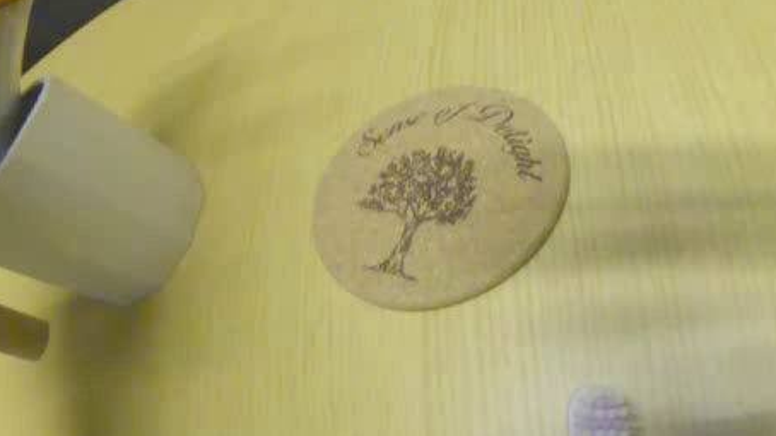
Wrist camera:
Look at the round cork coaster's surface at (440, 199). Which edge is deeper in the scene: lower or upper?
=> The upper edge.
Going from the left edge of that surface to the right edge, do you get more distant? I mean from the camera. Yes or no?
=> No.
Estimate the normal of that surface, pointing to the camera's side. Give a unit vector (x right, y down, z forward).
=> x=-0.45, y=-0.43, z=-0.78
